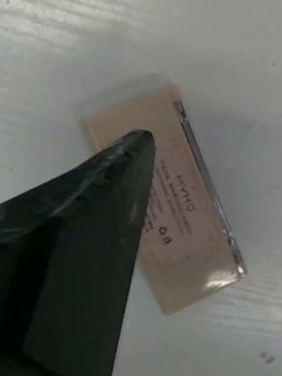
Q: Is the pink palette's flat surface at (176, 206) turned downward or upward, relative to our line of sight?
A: down
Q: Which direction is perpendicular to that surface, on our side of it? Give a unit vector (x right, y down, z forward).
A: [0.05, 0.26, -0.96]
